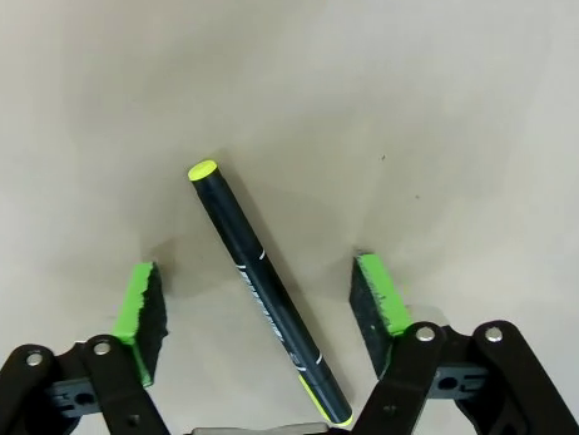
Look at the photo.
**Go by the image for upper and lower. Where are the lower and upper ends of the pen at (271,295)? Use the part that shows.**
(346,425) and (198,163)

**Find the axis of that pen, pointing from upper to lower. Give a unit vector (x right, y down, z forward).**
[0.40, 0.81, 0.42]

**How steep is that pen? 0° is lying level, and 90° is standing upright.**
2 degrees

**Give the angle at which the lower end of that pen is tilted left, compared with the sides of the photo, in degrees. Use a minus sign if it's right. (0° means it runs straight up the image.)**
-30

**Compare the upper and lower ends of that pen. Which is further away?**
Lower

